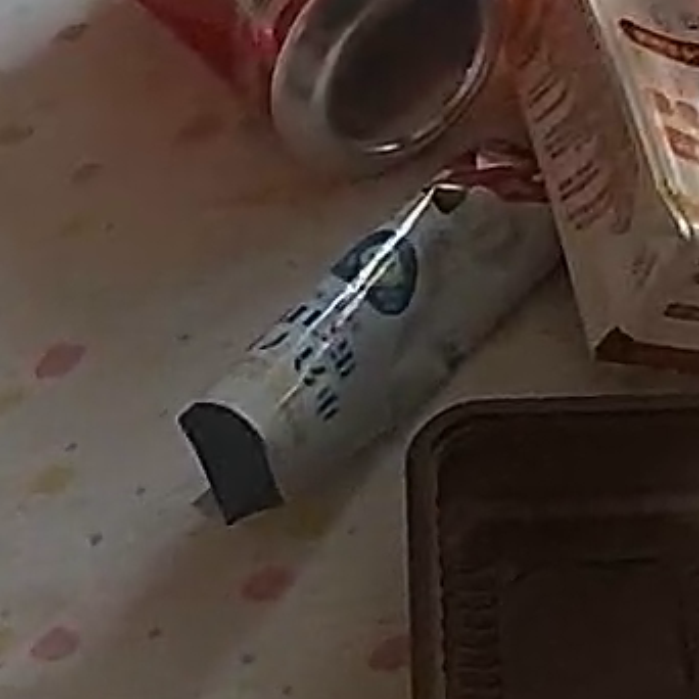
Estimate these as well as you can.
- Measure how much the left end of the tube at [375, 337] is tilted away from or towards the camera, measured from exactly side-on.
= 42° towards.
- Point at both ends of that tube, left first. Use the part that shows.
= [202, 497] and [548, 176]
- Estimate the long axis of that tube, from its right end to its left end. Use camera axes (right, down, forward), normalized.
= [-0.57, 0.52, -0.63]
